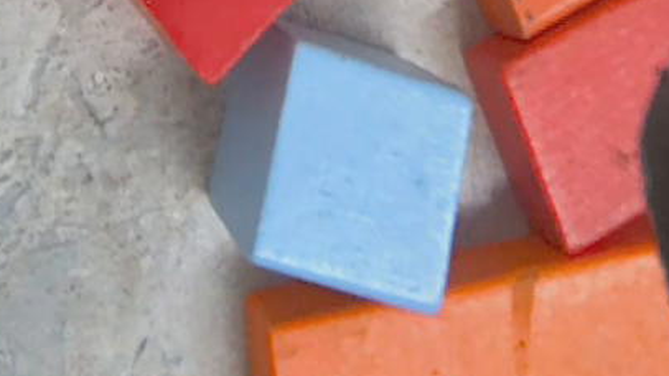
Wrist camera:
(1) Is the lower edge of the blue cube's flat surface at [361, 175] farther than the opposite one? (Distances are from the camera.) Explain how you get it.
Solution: Normal (right, down, forward): (0.33, 0.25, -0.91)
Result: yes
